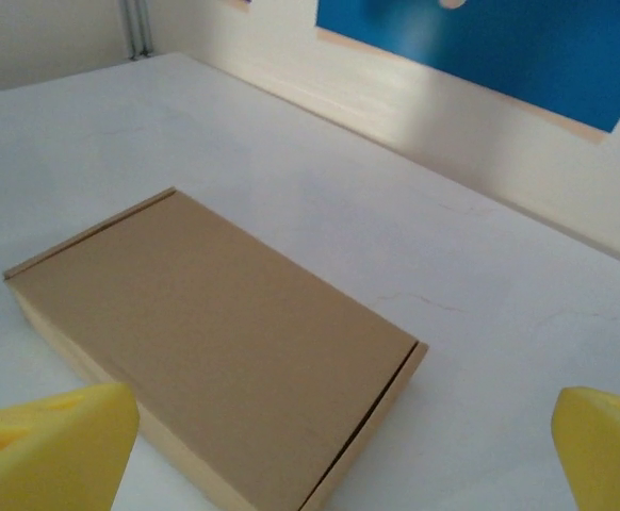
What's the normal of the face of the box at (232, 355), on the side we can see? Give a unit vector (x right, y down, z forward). (0.10, -0.72, -0.69)
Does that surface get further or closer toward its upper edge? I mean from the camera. further
